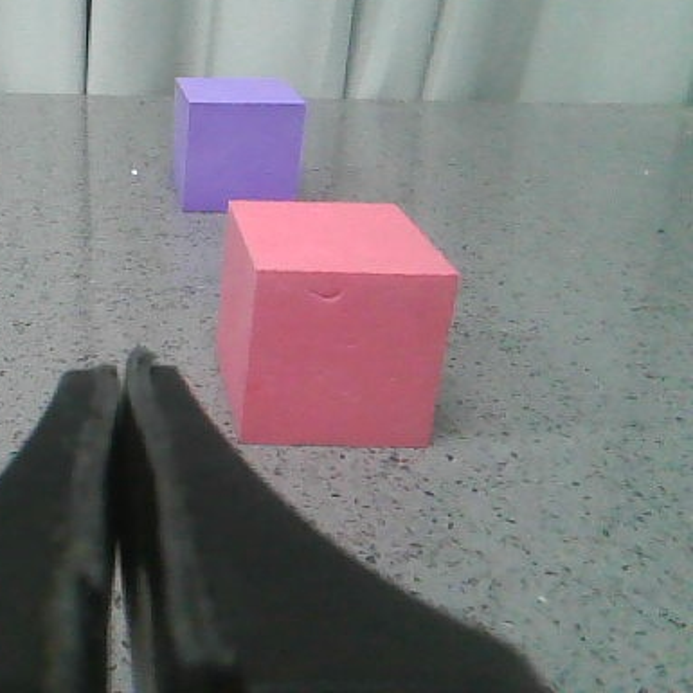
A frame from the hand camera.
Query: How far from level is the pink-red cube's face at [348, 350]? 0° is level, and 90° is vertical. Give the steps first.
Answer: Normal (right, down, forward): [0.22, 0.49, -0.84]
Up: [0.13, -0.87, -0.47]
Result: 90 degrees
